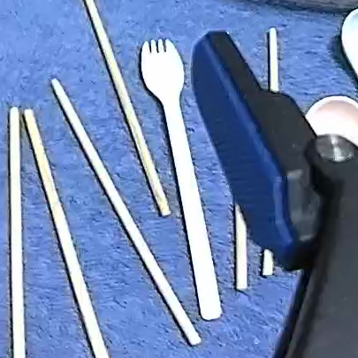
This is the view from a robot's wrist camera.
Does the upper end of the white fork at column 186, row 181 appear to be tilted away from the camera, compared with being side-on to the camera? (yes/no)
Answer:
Yes.
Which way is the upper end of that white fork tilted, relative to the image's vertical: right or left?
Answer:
Left.
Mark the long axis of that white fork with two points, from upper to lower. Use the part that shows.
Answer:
column 156, row 39 and column 212, row 320
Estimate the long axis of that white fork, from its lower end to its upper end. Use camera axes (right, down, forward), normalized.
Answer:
[-0.19, -0.92, 0.34]
